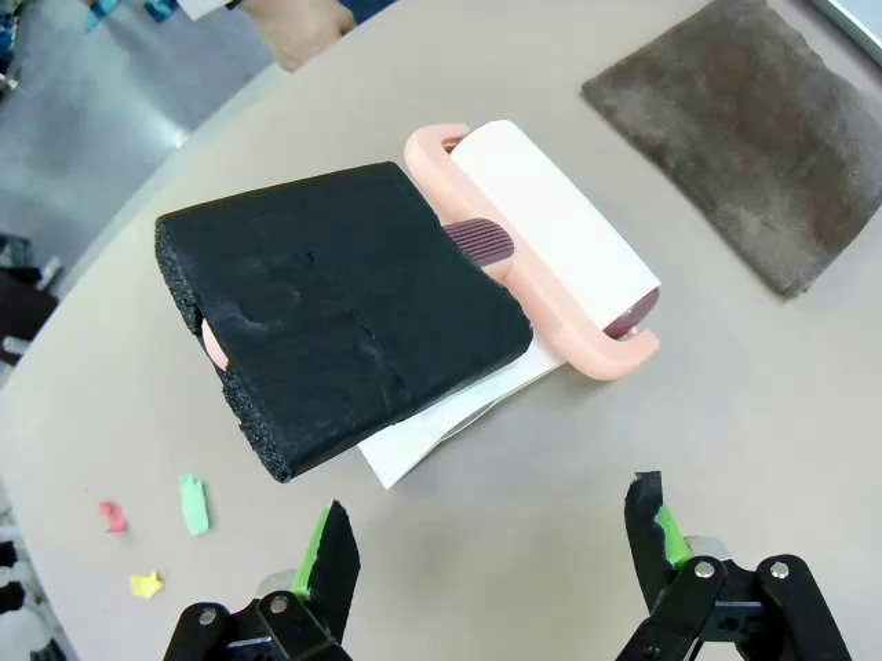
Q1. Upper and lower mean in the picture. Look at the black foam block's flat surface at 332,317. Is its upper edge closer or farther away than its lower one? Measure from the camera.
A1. Farther away.

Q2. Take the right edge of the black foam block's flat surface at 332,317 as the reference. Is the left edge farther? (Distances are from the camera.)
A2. Nope.

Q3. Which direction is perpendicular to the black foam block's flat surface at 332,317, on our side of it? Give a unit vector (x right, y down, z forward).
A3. x=0.36, y=-0.49, z=-0.79

